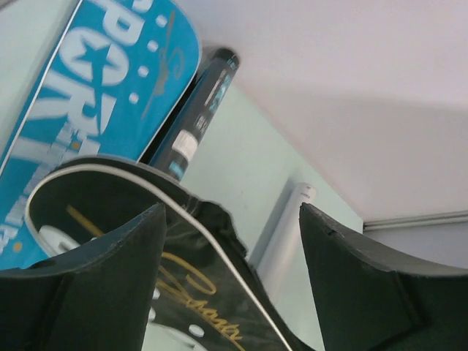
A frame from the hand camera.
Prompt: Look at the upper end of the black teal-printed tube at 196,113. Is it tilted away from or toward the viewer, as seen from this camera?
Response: away

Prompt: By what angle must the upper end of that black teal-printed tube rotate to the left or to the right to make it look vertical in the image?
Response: turn it 29 deg left

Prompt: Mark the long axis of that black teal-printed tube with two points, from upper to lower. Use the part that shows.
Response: 231,51 and 163,173

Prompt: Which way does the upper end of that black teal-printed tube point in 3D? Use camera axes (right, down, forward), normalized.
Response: x=0.30, y=-0.79, z=0.54

